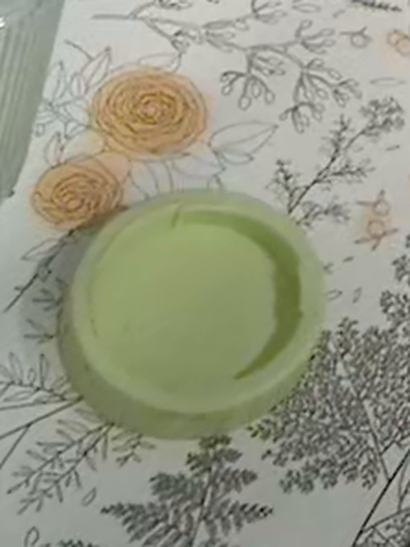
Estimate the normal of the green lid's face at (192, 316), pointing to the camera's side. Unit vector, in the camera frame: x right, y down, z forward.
(0.21, -0.52, -0.83)

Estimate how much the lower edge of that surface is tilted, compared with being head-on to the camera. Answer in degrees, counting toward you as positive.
31

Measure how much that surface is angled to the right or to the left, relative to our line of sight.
14° to the right

